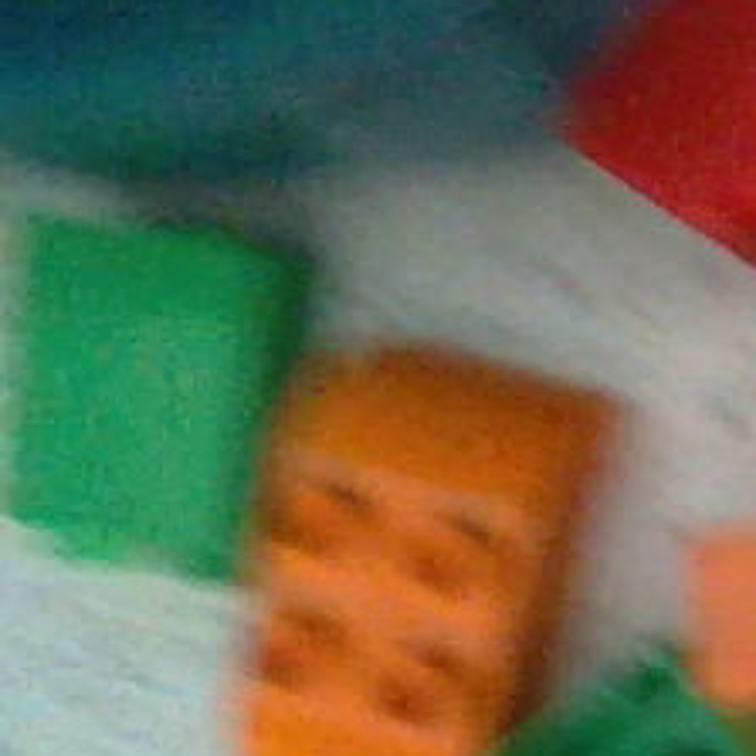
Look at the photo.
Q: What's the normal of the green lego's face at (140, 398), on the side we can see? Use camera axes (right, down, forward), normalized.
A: x=-0.53, y=-0.07, z=-0.85
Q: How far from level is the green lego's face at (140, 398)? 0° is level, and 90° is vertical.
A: 2 degrees
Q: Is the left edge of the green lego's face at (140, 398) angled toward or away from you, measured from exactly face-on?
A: away from me
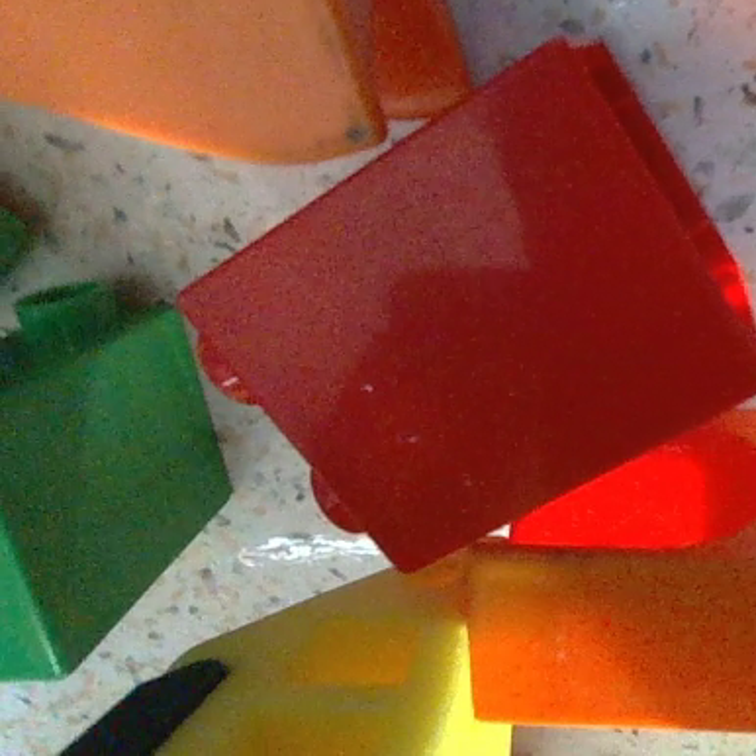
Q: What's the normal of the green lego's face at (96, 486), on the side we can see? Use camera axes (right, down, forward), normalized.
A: x=0.92, y=-0.06, z=-0.39
